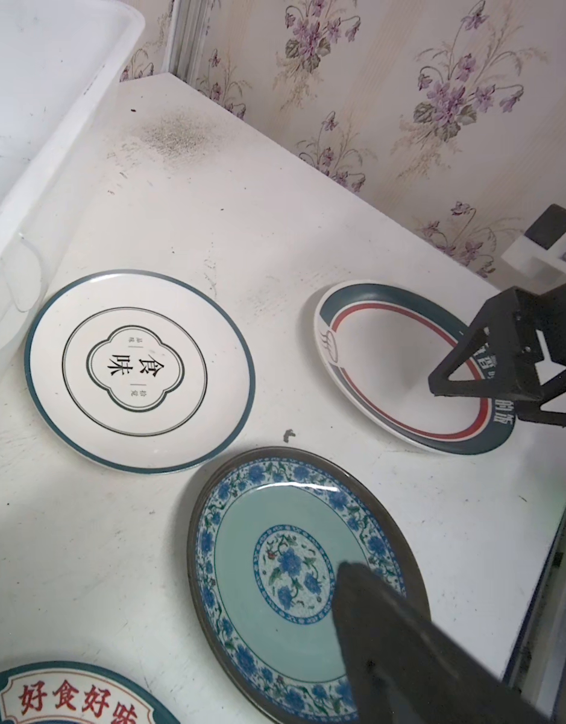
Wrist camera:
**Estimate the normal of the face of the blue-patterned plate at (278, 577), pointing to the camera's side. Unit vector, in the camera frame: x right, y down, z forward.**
(0.40, -0.58, -0.71)

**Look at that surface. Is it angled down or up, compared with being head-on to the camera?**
Up

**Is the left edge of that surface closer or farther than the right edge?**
Closer

